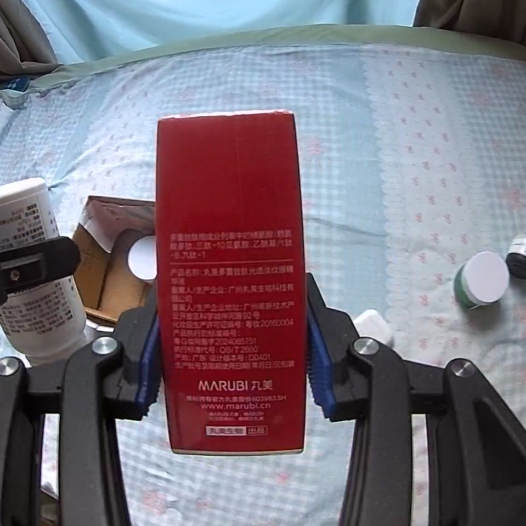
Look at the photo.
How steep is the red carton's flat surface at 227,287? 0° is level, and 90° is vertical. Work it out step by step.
Normal (right, down, forward): (0.03, 0.03, -1.00)
Up: (-0.17, -0.28, -0.94)
Result: 22°
